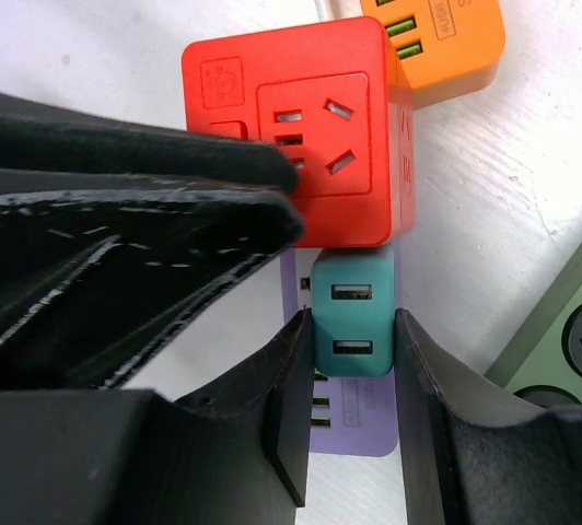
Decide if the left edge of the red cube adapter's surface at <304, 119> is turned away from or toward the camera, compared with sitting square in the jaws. away
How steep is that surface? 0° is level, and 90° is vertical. 0 degrees
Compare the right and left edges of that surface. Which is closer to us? right
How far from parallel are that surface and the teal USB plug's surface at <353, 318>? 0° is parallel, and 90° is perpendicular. 6 degrees
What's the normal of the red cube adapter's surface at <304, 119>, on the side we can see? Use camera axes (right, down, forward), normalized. [-0.34, 0.12, -0.93]
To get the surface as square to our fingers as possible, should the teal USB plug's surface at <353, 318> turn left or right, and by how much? turn it right by 7 degrees
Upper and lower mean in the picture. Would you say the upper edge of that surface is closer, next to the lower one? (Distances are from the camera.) yes
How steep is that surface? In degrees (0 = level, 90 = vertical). 6 degrees
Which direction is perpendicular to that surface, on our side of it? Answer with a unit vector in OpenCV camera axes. [-0.25, 0.16, -0.96]
